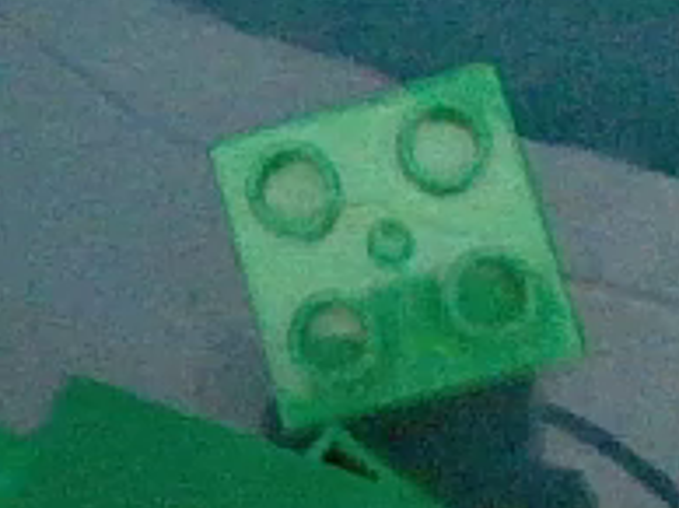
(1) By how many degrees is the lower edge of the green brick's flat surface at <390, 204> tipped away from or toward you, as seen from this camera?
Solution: toward by 6 deg
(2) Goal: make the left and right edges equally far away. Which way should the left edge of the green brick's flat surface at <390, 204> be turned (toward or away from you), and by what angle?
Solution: turn it toward me by 2 deg
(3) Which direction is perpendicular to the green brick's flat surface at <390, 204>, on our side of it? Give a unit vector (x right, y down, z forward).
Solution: (-0.07, -0.07, -0.99)
